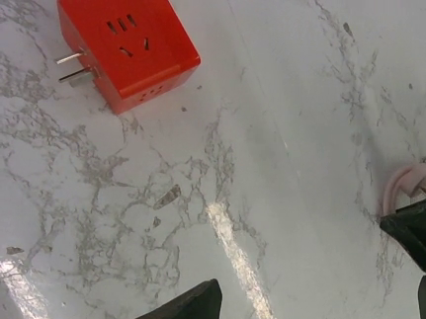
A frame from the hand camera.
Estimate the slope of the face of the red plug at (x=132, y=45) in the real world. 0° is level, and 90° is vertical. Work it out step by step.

Normal (right, down, forward): (0.27, -0.07, -0.96)
Up: (0.27, -0.09, -0.96)
Result: 1°.

